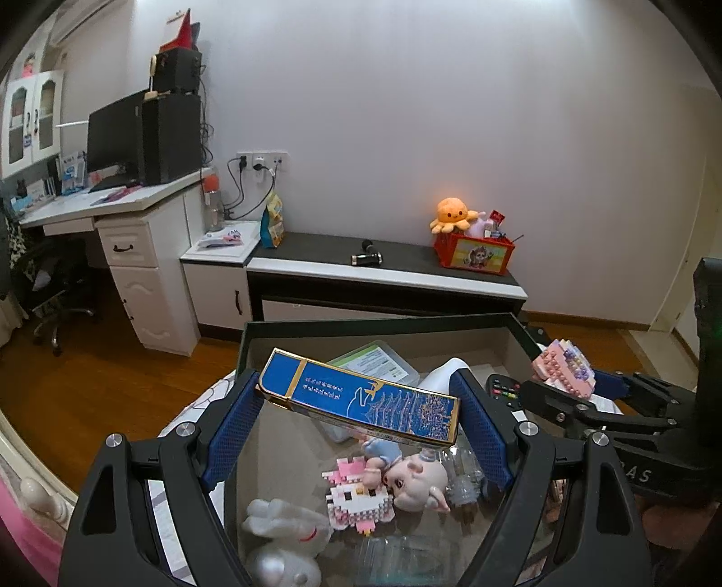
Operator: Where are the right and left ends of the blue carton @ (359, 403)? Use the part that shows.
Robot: (458, 429) and (263, 367)
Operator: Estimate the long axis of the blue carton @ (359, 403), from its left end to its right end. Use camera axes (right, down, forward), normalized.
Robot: [0.95, 0.30, -0.07]
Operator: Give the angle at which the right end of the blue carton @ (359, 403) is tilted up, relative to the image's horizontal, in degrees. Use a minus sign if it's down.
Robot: -17
